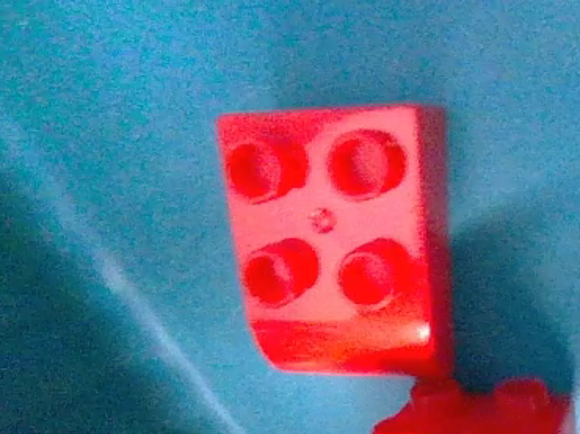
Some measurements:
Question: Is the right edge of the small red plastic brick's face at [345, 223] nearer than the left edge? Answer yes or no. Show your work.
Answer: Normal (right, down, forward): [-0.38, 0.15, -0.91]
Result: Yes.

